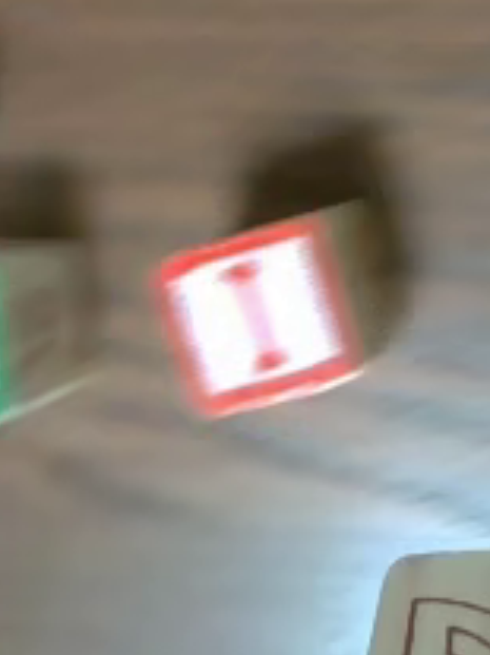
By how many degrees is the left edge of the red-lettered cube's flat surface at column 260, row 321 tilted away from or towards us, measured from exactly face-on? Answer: 22° away from us
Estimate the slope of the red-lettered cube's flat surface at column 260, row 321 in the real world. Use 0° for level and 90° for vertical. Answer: 1°
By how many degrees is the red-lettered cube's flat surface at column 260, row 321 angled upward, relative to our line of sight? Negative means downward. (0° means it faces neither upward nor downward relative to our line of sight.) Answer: -12
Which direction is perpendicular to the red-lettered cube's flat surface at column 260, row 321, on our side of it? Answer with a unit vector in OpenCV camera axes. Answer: [-0.38, 0.21, -0.90]
